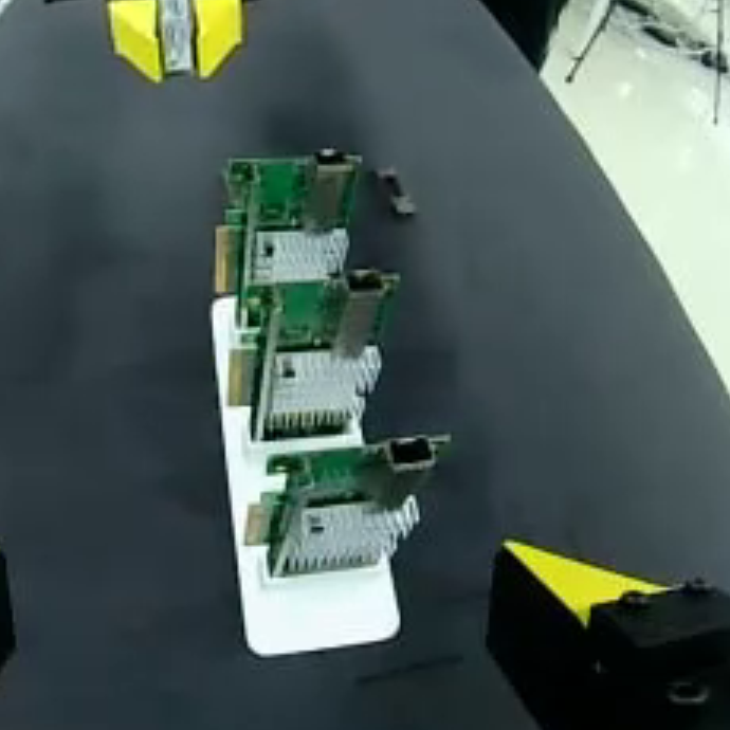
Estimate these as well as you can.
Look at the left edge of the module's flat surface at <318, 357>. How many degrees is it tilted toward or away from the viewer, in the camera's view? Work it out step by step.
Normal (right, down, forward): x=0.05, y=0.81, z=-0.58
Result: toward by 1 deg

